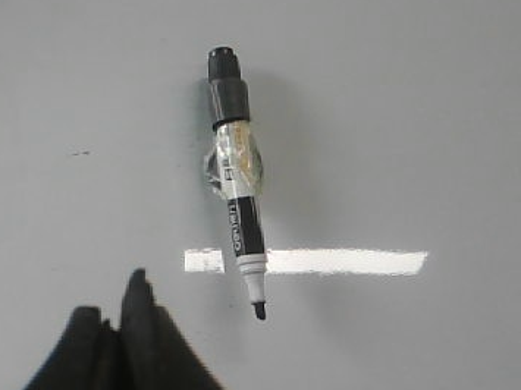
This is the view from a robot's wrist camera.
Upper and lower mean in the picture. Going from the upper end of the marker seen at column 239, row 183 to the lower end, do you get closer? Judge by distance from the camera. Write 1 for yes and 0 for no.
1
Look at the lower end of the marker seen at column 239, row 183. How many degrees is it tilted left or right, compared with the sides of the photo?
7 degrees right.
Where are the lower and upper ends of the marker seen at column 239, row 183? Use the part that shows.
column 257, row 319 and column 222, row 46
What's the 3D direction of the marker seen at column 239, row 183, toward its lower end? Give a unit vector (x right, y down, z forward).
(0.13, 0.97, -0.20)
